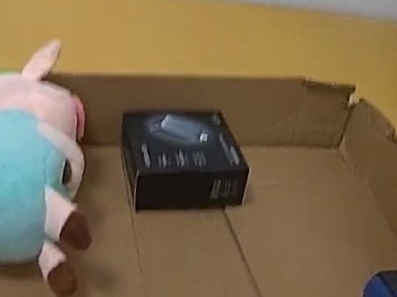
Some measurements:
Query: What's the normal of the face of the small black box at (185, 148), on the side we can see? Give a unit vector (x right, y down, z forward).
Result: x=0.13, y=-0.80, z=-0.58
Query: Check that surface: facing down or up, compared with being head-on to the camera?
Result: Up.
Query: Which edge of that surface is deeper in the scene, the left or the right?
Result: Right.
